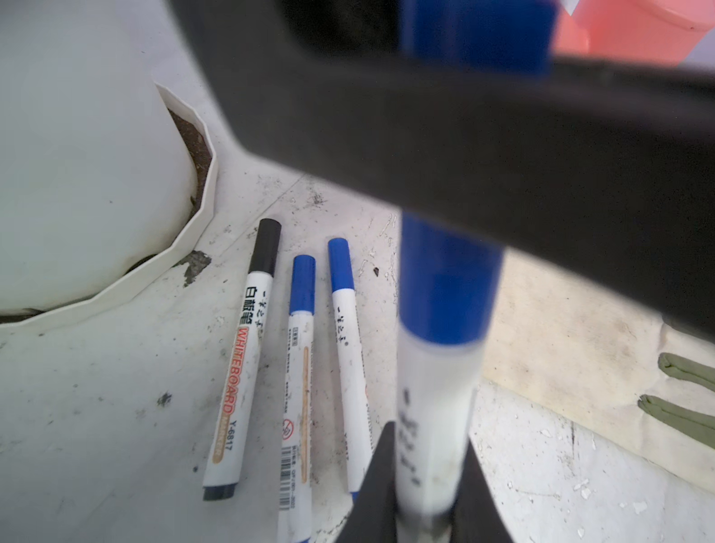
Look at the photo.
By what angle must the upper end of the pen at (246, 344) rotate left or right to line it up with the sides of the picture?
turn it 11° left

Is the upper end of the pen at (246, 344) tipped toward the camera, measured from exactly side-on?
no

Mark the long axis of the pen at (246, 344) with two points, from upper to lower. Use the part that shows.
(272, 219) and (215, 500)

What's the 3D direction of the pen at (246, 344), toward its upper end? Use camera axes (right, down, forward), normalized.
(0.05, -0.90, 0.43)

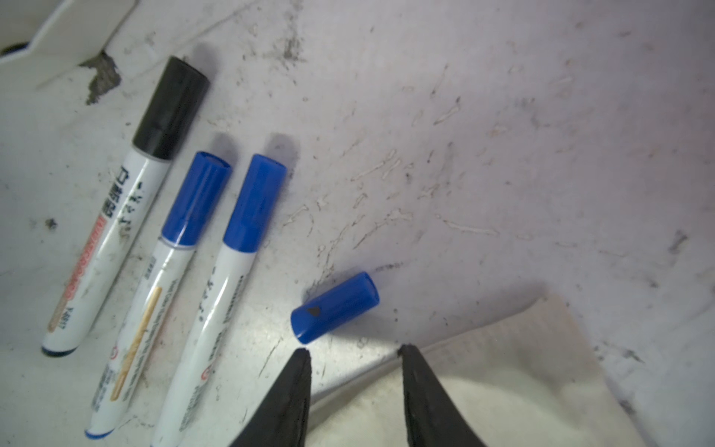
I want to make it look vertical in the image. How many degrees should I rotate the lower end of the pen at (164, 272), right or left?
turn it 24° right

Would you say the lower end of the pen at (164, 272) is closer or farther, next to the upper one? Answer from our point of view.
farther

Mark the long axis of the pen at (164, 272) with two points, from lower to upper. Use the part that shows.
(91, 439) and (215, 156)

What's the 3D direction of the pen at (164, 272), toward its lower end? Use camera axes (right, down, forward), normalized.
(-0.51, 0.84, 0.17)

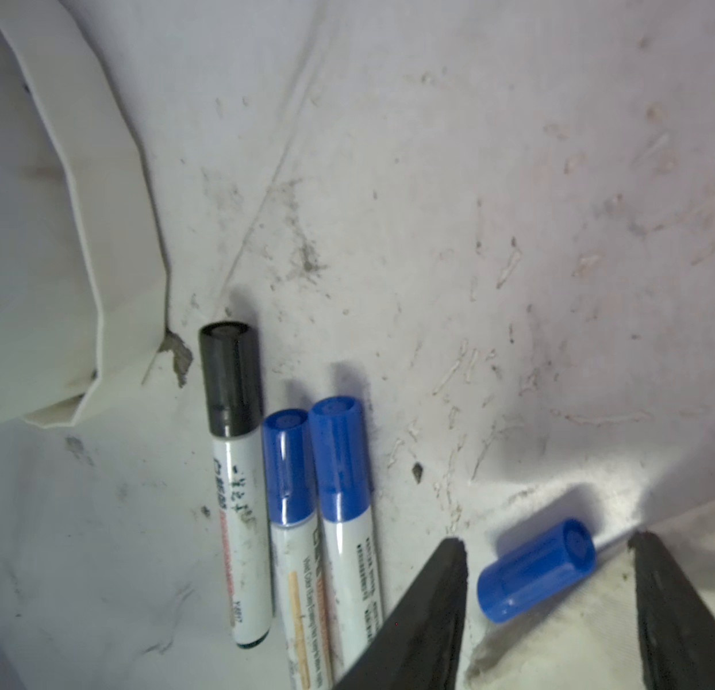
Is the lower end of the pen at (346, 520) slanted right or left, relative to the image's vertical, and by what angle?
6° right

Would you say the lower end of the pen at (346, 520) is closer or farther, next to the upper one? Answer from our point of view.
farther

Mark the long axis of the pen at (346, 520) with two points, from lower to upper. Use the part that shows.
(362, 667) and (333, 397)

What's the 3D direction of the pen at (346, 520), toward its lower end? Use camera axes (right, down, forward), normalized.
(0.08, 0.94, 0.34)

